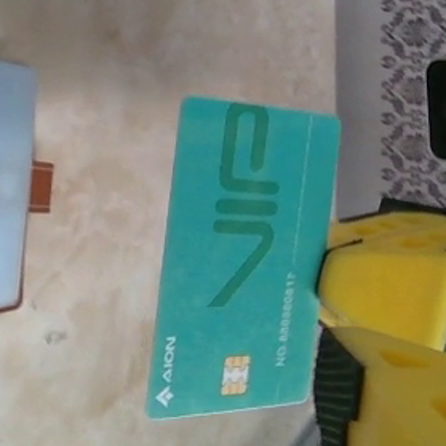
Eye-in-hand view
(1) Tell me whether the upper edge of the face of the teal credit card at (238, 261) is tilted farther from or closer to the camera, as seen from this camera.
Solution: Closer to the camera
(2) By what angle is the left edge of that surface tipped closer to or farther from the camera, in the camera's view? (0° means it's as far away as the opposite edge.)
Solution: 36 deg closer to the camera
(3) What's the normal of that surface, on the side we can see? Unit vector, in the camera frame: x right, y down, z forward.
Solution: x=0.56, y=0.20, z=-0.81
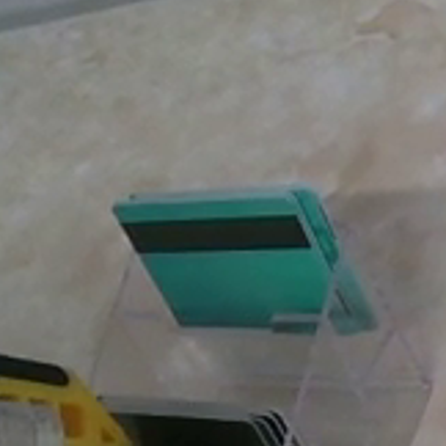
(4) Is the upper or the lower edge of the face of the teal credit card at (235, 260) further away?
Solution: The lower edge
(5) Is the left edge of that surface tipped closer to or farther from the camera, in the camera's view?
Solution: Farther from the camera
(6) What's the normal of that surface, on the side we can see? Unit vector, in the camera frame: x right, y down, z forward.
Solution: x=-0.64, y=0.44, z=-0.63
